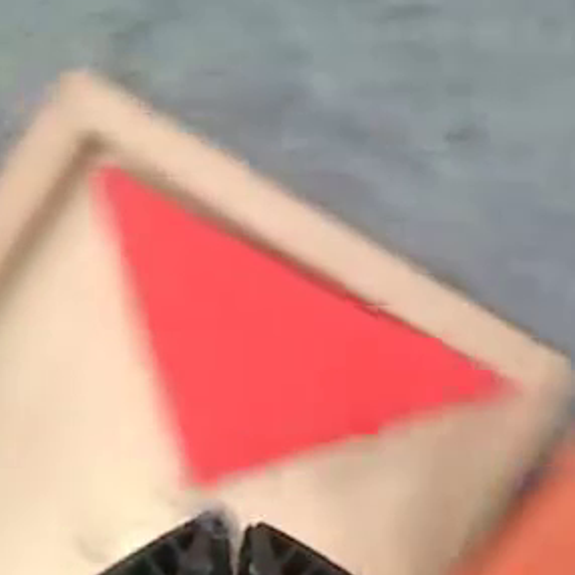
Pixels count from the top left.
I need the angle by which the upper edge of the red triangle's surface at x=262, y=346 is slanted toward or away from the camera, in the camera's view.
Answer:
away from the camera by 5°
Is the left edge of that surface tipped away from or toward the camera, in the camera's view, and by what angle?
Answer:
toward the camera by 2°
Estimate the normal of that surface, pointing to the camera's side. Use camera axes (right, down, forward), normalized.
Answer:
x=0.06, y=-0.15, z=-0.99
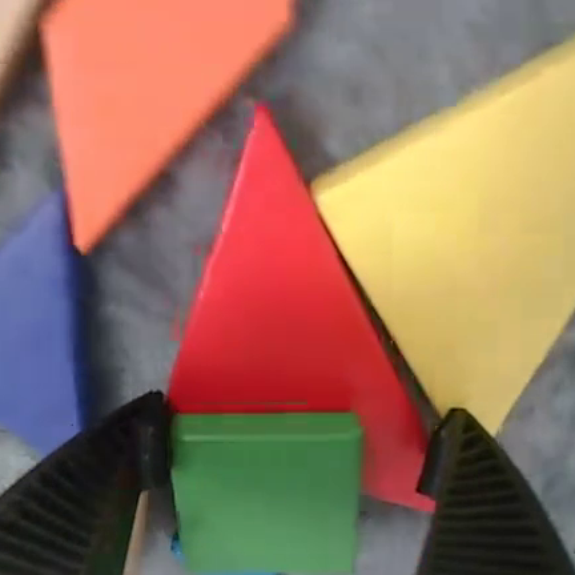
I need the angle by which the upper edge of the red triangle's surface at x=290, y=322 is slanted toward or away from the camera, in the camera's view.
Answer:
toward the camera by 29°
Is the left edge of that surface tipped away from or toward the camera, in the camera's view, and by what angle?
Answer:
toward the camera by 5°
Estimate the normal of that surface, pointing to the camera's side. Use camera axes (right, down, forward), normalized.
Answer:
x=0.07, y=0.43, z=-0.90
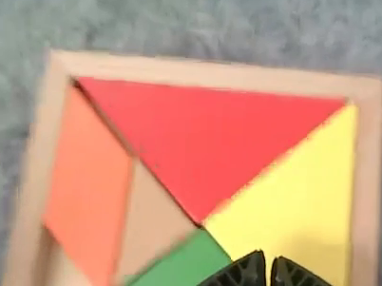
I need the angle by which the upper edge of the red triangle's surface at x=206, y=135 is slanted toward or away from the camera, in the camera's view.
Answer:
away from the camera by 19°
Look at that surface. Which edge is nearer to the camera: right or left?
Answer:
the right edge
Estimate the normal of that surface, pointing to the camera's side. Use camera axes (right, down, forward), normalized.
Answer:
x=-0.17, y=-0.30, z=-0.94
